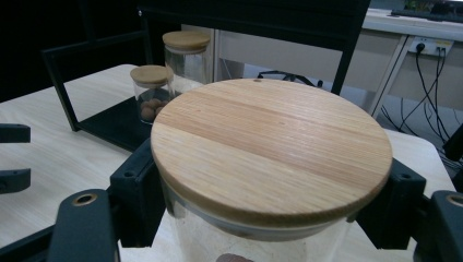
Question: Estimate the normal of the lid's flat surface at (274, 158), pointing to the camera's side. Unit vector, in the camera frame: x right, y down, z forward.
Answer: [0.02, -0.80, -0.60]

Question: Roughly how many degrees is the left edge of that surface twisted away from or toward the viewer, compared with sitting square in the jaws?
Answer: 1 degree toward the viewer

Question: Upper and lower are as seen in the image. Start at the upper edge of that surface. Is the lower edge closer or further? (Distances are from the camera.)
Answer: Closer

